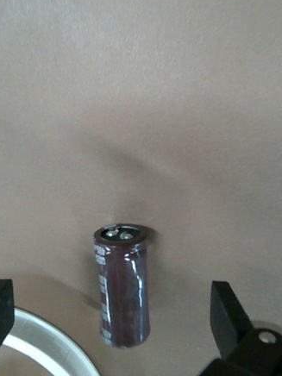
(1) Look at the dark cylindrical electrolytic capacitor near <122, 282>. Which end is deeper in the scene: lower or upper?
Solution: the lower end
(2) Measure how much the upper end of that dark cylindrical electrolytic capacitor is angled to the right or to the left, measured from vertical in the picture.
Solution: 6 degrees to the left
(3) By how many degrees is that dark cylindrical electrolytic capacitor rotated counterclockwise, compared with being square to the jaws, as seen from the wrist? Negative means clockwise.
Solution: 4
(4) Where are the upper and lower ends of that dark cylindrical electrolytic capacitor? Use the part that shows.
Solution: <116, 224> and <128, 347>
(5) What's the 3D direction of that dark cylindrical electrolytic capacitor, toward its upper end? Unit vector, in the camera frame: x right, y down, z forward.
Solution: [-0.08, -0.98, -0.19]
